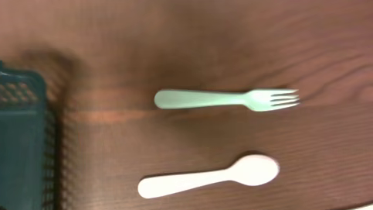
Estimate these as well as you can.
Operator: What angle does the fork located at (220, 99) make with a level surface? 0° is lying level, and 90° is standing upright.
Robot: 1°.
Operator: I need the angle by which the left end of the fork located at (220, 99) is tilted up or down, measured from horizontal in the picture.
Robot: 0°.
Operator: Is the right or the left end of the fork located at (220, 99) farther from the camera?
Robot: The right end.
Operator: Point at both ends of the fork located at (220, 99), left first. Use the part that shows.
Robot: (154, 99) and (298, 99)
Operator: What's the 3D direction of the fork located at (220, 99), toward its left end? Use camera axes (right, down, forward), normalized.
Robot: [-0.98, -0.01, -0.18]
